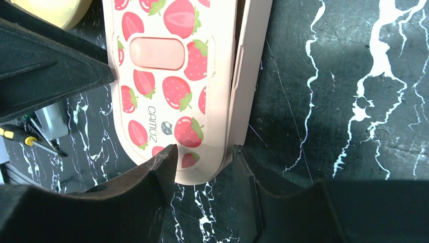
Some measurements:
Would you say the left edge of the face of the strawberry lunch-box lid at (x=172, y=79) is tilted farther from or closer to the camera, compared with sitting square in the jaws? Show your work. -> Normal (right, down, forward): x=-0.45, y=0.26, z=-0.85
Line between the fingertips: x=1.00, y=-0.01, z=0.01
Result: farther from the camera
